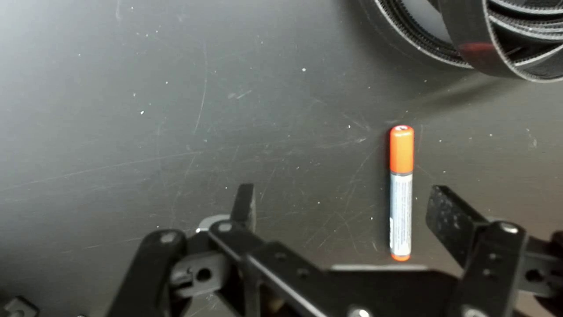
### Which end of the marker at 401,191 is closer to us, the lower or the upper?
Upper

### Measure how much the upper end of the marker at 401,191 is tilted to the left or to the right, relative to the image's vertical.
Right by 1°

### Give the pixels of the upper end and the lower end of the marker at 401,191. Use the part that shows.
401,125 and 400,260

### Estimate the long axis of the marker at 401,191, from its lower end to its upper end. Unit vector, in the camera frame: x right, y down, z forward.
x=-0.13, y=-0.92, z=-0.37

